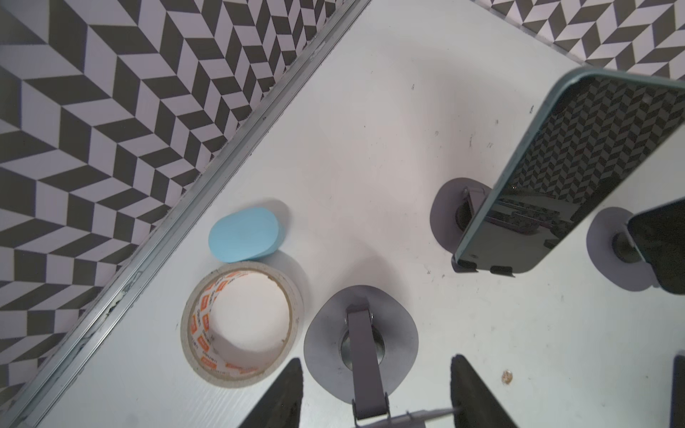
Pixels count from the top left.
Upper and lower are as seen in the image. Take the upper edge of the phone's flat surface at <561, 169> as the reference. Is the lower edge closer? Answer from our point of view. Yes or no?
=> No
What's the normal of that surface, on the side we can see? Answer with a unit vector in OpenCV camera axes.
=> [-0.11, 0.71, -0.69]
